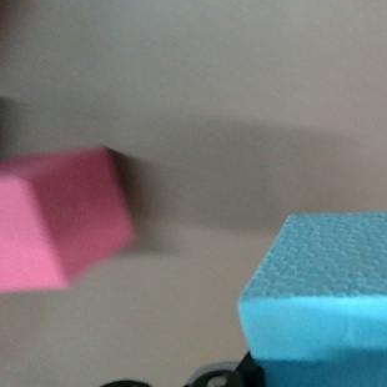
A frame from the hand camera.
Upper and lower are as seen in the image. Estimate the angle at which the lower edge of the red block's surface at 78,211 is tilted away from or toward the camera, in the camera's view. 6 deg toward the camera.
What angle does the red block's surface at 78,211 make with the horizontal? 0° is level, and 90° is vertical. 88 deg.
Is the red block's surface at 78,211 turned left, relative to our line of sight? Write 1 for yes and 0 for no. 0
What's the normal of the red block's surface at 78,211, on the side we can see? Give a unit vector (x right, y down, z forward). (0.86, -0.08, -0.50)
